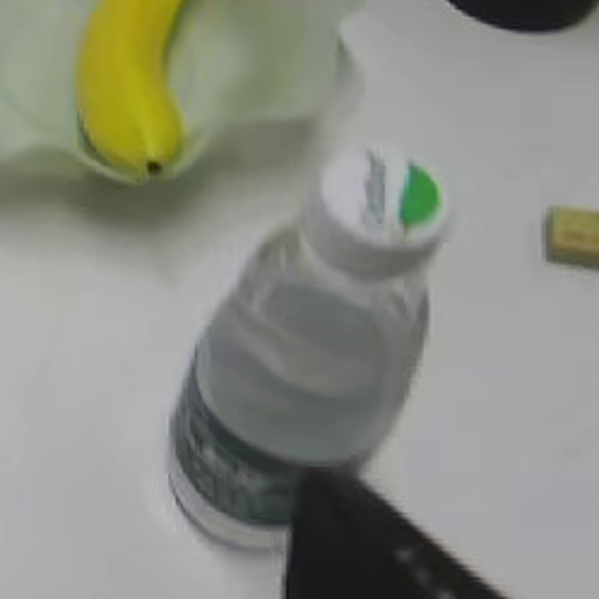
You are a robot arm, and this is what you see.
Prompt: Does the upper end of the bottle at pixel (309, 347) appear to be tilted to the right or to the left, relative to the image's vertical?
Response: Right.

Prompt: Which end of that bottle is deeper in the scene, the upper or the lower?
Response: Lower.

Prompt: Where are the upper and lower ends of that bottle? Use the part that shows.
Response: (419, 164) and (202, 527)

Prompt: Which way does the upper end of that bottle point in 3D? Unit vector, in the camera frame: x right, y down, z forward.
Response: x=0.34, y=-0.63, z=-0.70

